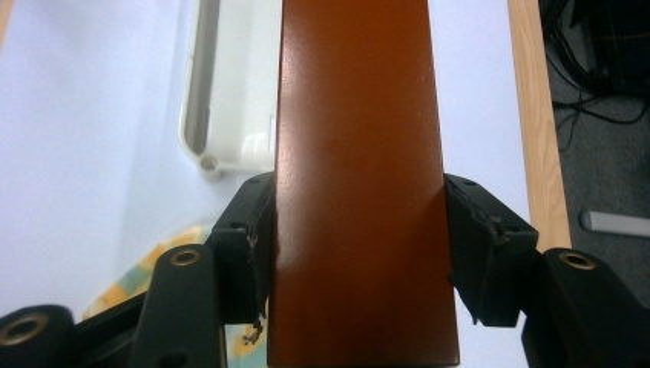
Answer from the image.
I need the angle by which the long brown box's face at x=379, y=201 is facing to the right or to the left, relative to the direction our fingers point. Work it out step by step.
Normal (right, down, forward): [0.05, -0.25, -0.97]
Fingers: [-0.01, -0.31, 0.95]
Result: right by 3 deg

